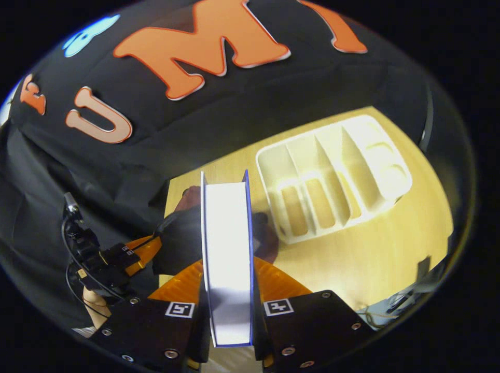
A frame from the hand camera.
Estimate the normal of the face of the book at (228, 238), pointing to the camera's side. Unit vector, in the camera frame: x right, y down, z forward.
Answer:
x=0.17, y=-0.23, z=-0.96
